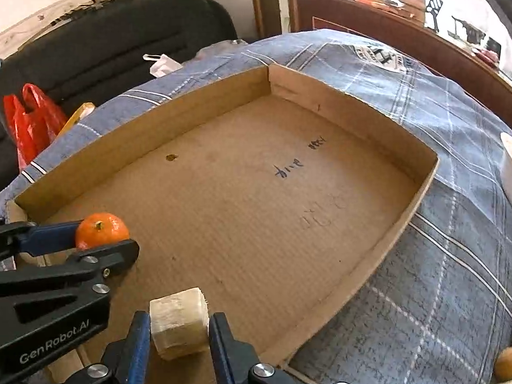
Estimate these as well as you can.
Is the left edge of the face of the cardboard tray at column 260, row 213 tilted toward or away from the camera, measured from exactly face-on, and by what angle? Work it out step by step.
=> Normal (right, down, forward): x=0.01, y=-0.68, z=-0.73
Result: 2 degrees toward the camera
